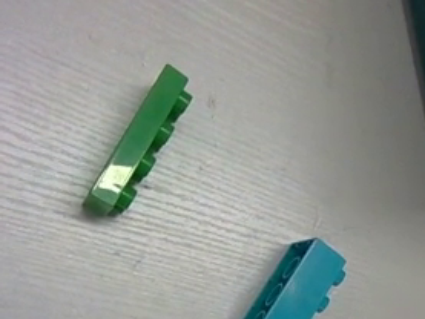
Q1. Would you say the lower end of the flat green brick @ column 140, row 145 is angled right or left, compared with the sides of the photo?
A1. Left

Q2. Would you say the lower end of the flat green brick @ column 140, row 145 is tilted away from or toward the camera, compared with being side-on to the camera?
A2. Toward the camera

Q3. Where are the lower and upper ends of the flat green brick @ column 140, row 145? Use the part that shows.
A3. column 98, row 216 and column 183, row 74

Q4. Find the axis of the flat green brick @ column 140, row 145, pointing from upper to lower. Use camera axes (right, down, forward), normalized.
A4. x=-0.51, y=0.84, z=-0.20

